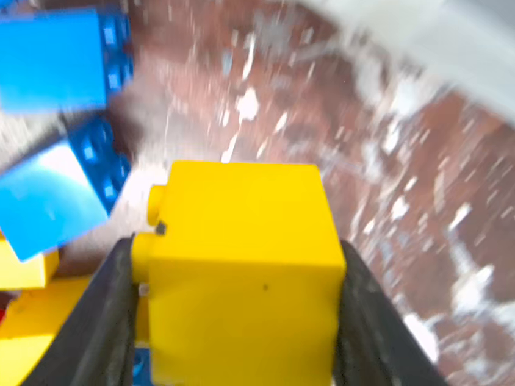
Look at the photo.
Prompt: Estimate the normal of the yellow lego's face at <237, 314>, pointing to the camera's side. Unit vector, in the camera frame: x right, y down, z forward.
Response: (0.03, 0.55, -0.83)

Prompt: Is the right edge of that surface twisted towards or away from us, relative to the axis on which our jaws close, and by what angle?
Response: 2° towards.

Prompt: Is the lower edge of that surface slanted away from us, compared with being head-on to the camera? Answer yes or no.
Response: Yes.

